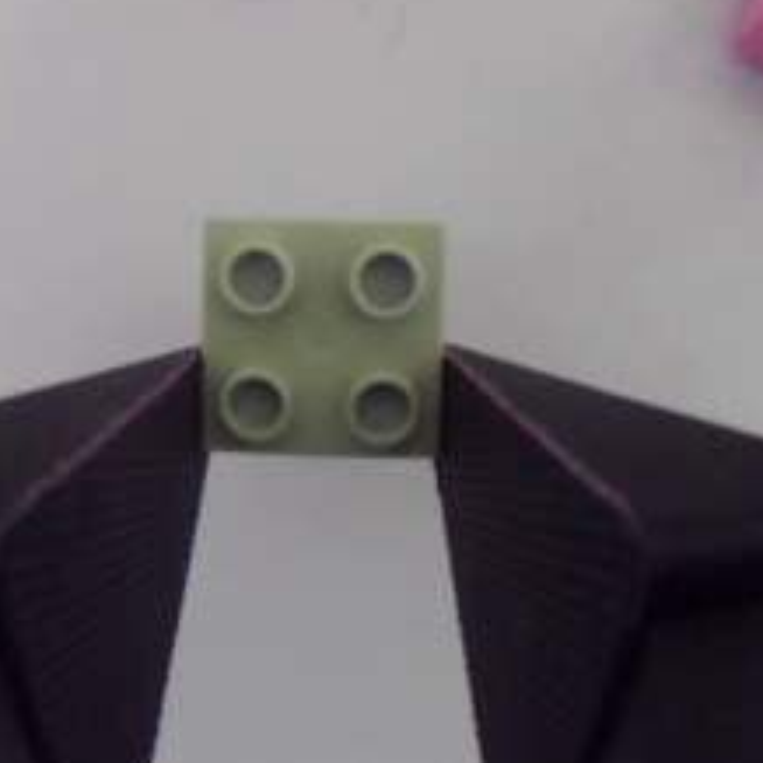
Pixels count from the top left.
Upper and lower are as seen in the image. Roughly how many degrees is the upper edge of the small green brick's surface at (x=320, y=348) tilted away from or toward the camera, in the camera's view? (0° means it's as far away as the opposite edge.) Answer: 4° toward.
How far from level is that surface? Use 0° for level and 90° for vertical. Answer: 6°.
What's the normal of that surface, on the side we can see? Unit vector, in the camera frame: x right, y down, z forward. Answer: [0.03, 0.11, -0.99]
